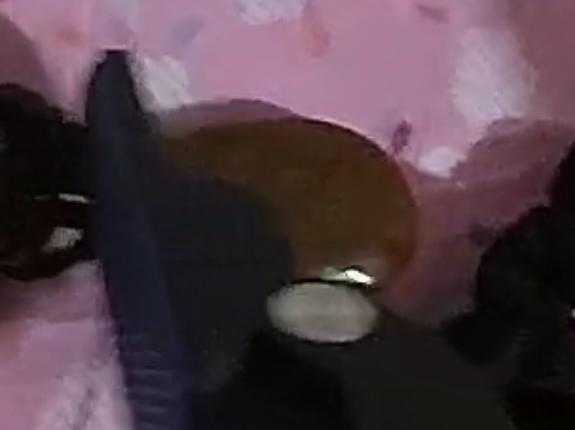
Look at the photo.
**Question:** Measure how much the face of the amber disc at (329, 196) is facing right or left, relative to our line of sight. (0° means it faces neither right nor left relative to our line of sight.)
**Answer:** 28 degrees right

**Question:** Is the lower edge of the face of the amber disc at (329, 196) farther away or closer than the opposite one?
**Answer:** Closer

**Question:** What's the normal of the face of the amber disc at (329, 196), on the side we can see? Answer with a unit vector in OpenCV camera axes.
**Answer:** [0.44, -0.18, -0.88]

